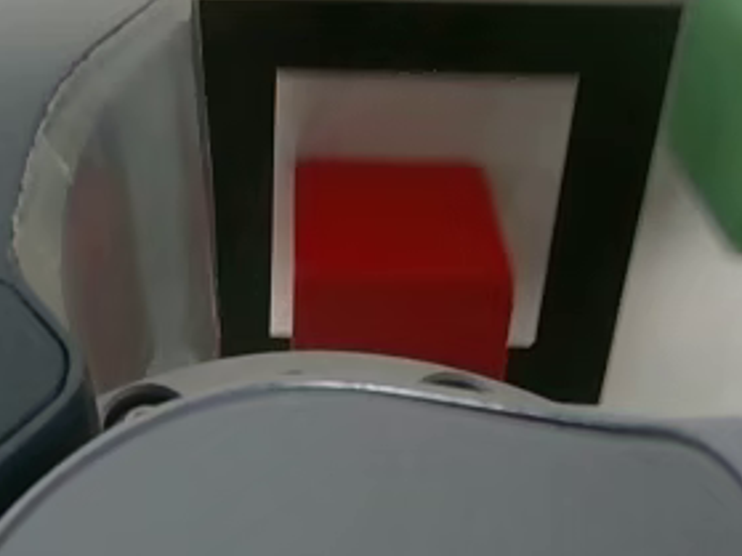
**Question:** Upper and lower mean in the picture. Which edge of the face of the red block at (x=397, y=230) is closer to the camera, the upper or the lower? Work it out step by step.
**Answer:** Normal (right, down, forward): [0.04, -0.77, -0.63]
Result: The lower edge

